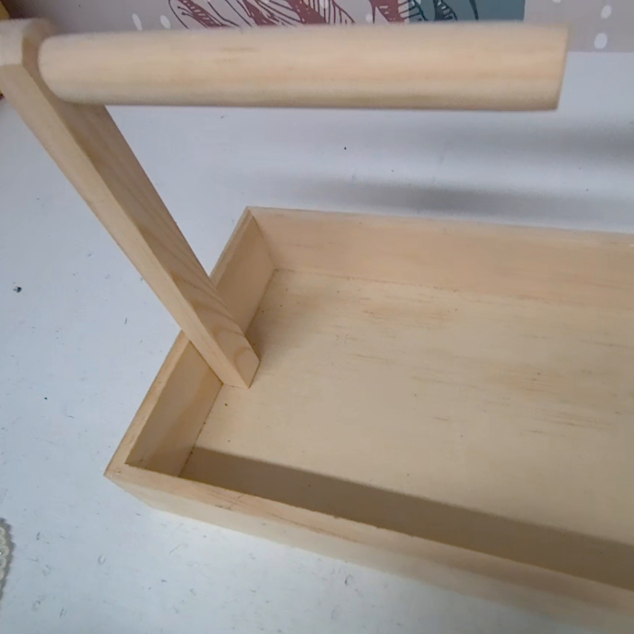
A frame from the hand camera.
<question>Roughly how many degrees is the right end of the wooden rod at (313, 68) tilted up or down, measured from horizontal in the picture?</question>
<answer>1° up</answer>
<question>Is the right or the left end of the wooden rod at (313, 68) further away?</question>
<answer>left</answer>
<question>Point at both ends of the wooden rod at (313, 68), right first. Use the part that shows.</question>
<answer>(564, 64) and (41, 73)</answer>
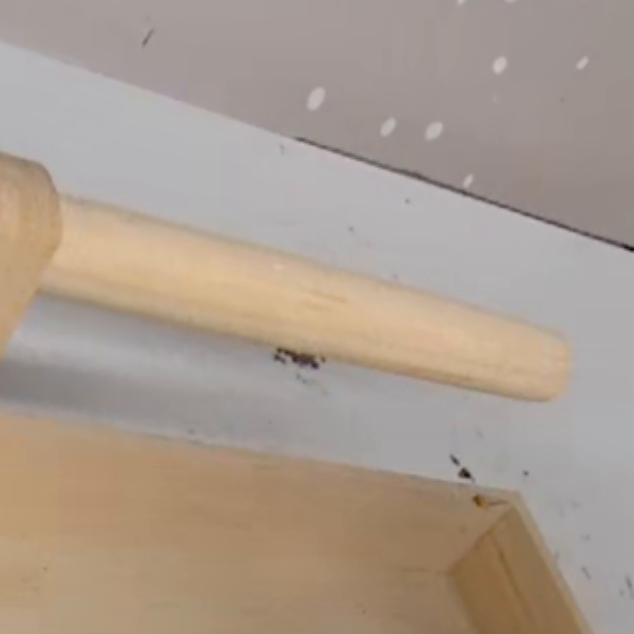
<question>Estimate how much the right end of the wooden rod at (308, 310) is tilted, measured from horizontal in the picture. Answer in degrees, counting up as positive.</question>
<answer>-15</answer>
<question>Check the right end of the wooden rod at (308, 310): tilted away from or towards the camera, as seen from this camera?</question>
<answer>away</answer>
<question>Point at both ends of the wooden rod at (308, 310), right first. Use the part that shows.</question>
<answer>(568, 379) and (48, 241)</answer>
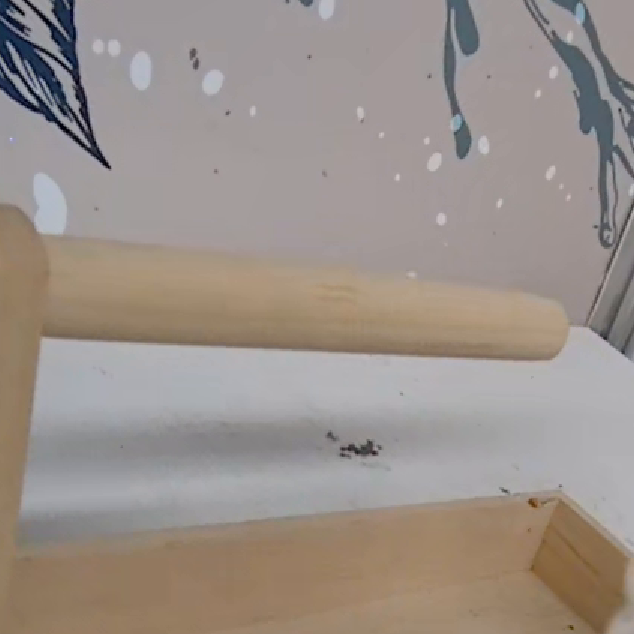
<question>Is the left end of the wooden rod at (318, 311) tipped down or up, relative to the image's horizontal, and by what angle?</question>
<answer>5° up</answer>
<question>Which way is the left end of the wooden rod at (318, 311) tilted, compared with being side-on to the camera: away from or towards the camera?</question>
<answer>towards</answer>
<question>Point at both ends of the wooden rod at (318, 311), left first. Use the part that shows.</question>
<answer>(39, 288) and (568, 332)</answer>
